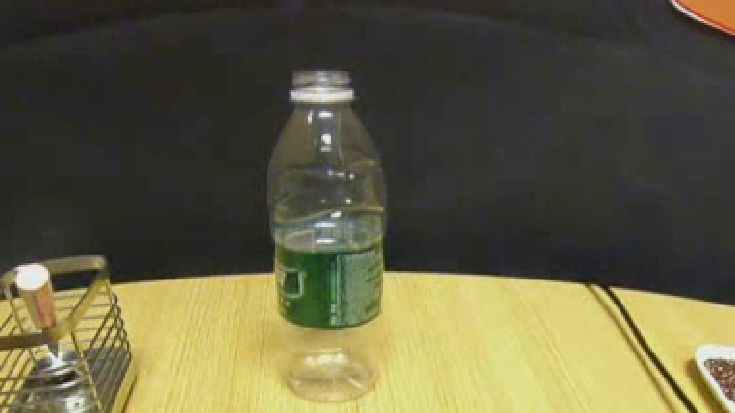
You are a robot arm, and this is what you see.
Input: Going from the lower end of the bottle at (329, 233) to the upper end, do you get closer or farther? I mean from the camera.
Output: closer
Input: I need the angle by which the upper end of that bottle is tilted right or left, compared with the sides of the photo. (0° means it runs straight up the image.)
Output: 1 degree left
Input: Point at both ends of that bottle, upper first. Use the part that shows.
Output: (322, 71) and (330, 400)
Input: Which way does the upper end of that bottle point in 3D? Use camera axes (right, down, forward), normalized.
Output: [0.02, -0.99, -0.16]
